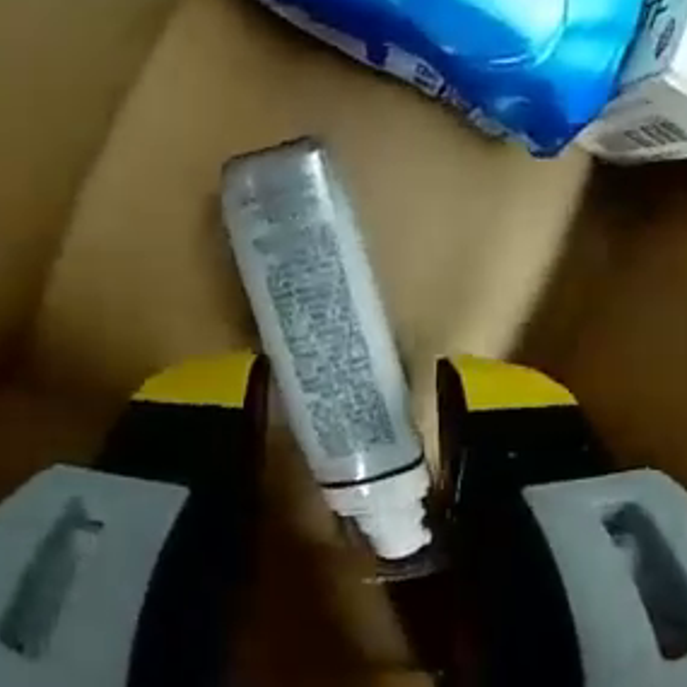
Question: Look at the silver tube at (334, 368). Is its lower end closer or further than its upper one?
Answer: further

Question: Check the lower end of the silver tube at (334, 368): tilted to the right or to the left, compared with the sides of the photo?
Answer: to the right

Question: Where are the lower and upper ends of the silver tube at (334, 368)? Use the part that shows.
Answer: (412, 579) and (265, 148)

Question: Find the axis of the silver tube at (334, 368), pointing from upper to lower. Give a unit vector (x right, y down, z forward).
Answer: [0.30, 0.93, 0.20]

